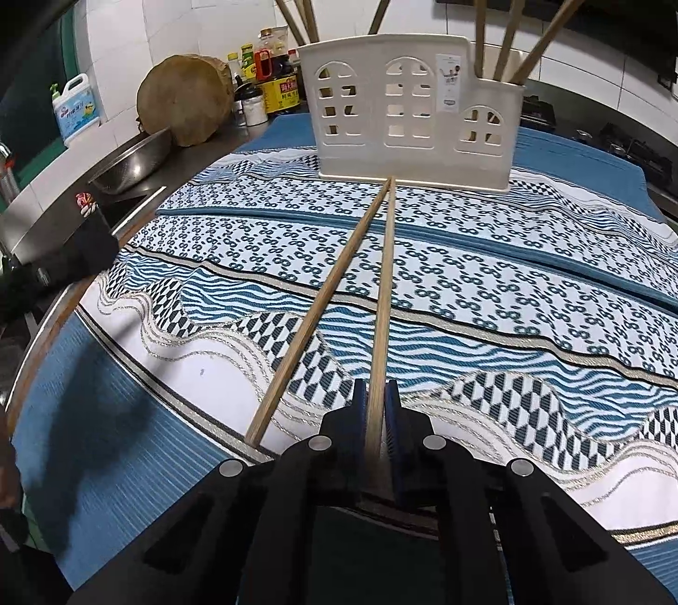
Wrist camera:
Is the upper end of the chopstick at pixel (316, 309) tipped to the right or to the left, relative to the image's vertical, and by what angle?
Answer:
28 degrees right
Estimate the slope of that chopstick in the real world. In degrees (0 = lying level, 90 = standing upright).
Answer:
1 degree
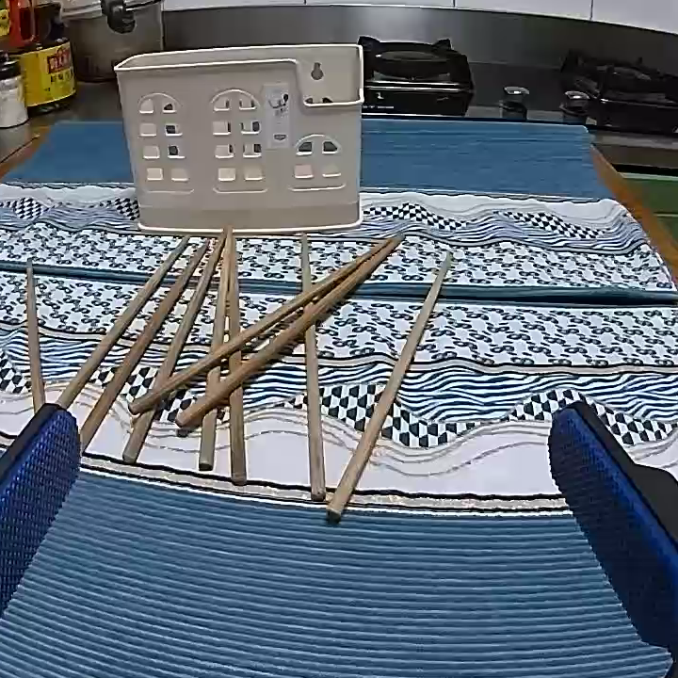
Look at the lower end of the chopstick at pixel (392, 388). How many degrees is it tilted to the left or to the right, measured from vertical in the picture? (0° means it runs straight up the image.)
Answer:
24 degrees left
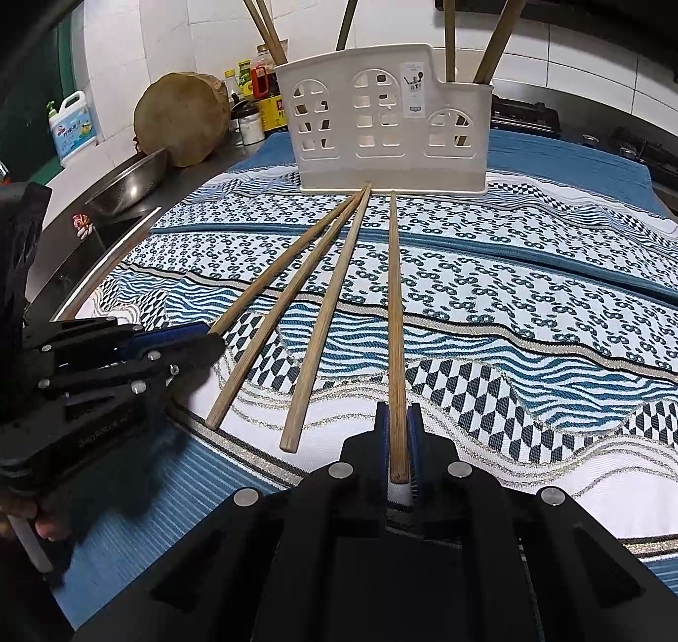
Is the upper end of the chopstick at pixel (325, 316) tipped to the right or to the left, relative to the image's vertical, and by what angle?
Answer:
18 degrees right
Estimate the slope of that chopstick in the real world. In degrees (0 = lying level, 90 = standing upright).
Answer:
1 degree
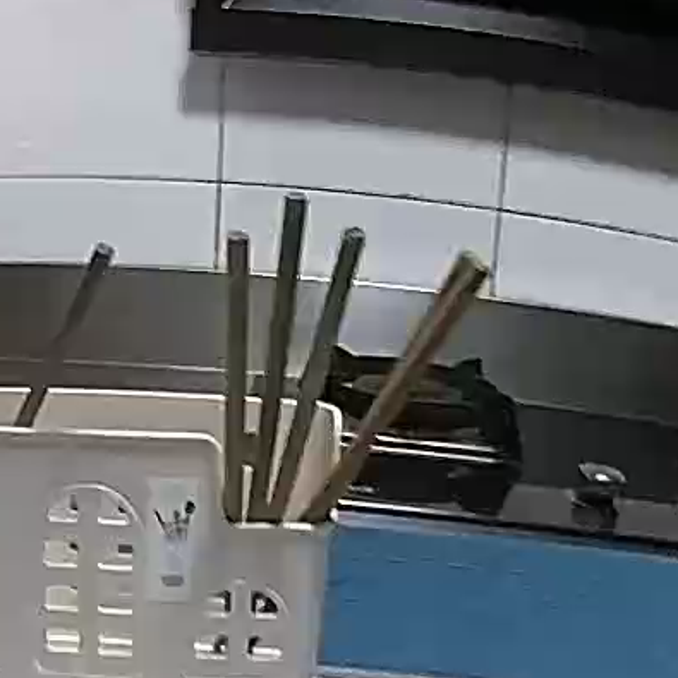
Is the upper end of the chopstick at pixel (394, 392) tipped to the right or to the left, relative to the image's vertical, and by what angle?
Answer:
32 degrees right
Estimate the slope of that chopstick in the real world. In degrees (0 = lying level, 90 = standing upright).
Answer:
60 degrees
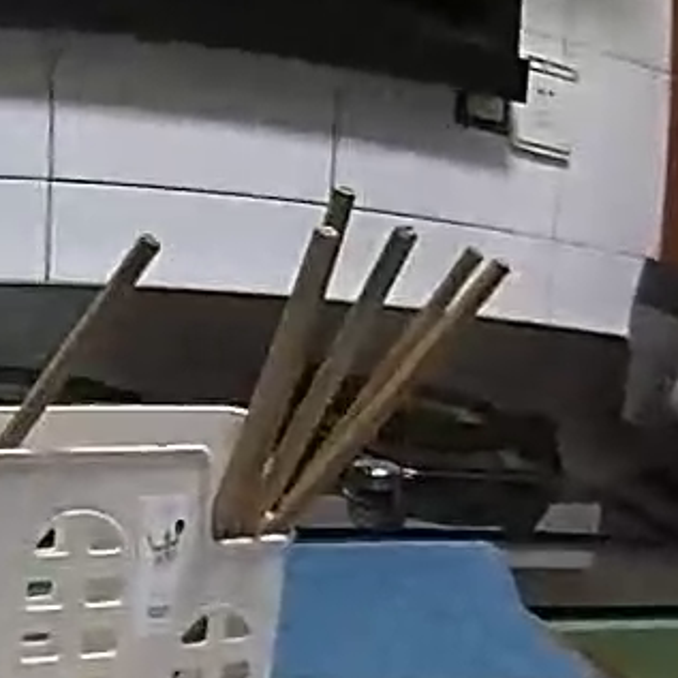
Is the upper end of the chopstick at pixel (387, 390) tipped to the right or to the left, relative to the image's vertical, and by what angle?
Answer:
38 degrees right
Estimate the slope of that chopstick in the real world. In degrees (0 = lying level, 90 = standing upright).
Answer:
60 degrees
